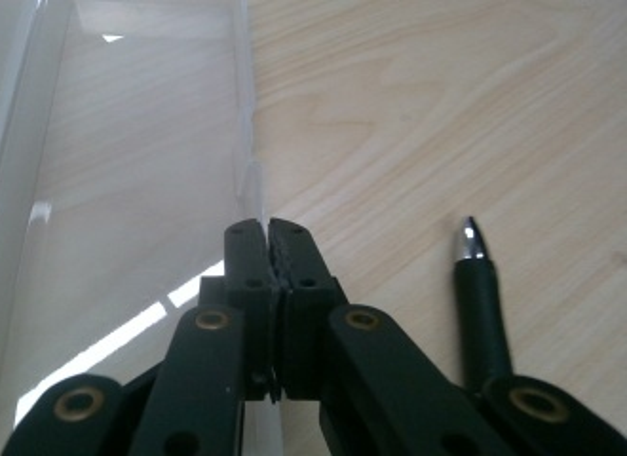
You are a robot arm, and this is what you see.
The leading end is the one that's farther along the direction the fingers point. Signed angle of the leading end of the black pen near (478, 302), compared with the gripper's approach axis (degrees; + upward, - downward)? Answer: 46
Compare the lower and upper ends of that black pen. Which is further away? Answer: The upper end.
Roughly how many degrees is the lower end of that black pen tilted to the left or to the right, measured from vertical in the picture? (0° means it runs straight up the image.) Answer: To the right by 7 degrees.
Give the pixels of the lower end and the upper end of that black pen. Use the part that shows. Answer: (490, 393) and (467, 217)
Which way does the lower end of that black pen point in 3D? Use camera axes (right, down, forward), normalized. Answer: x=-0.05, y=0.89, z=-0.46
